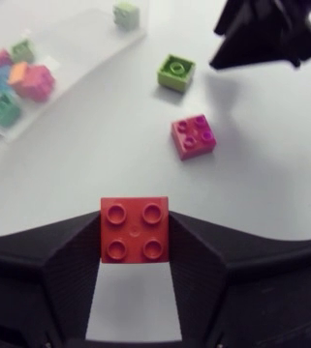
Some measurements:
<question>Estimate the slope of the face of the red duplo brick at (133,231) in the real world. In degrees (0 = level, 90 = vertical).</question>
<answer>8°</answer>
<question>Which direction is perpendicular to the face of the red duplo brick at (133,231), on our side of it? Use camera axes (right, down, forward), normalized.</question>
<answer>[0.10, -0.21, -0.97]</answer>
